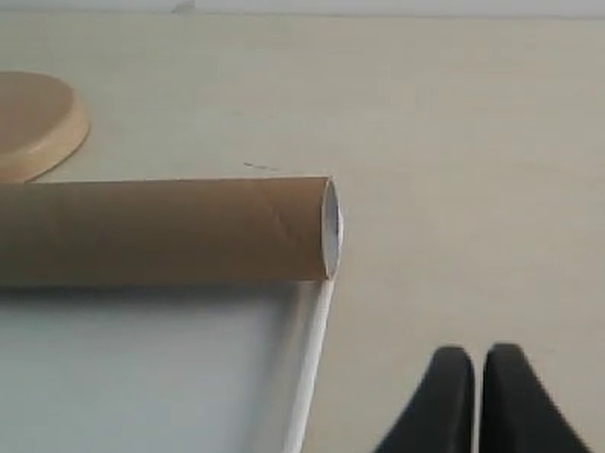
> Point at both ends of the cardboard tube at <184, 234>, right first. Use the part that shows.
<340, 226> and <0, 244>
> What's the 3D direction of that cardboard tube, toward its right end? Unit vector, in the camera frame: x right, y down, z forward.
x=0.98, y=-0.05, z=-0.21
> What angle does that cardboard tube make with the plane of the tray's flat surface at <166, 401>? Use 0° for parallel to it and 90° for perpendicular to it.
3 degrees
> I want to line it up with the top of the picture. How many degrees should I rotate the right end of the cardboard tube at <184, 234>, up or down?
turn it 3 degrees down
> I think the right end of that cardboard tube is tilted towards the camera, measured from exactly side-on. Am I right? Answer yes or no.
yes
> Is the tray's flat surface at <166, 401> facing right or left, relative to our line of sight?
left
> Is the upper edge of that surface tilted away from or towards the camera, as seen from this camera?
away
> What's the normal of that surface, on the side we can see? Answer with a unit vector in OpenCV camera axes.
x=-0.11, y=-0.78, z=-0.62
